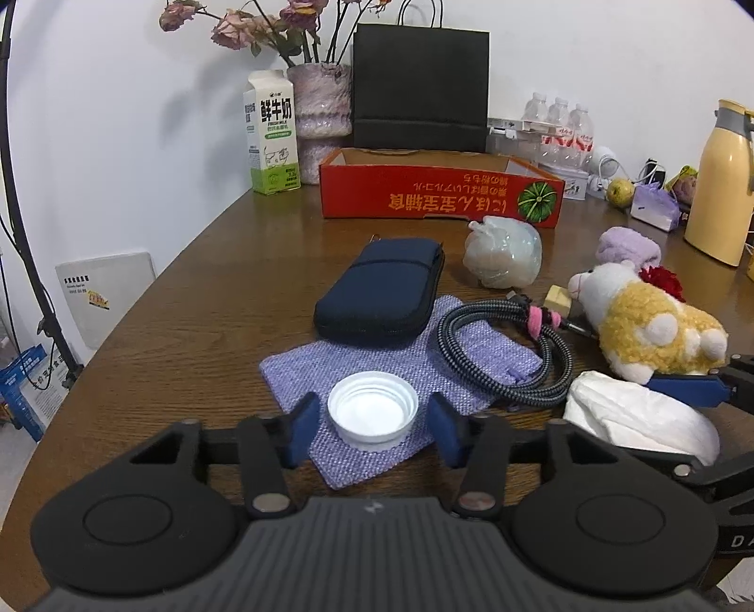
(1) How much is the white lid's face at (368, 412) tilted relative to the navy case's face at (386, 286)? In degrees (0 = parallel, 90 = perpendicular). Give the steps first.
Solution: Normal (right, down, forward): [0.05, -0.66, -0.75]
Other normal: [-0.01, -0.82, -0.57]
Result: 14 degrees
